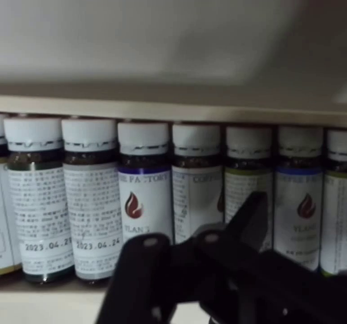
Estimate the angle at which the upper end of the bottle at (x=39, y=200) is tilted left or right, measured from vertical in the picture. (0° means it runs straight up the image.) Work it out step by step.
Ends: upper (x=31, y=118); lower (x=47, y=282)
Result: left by 6 degrees

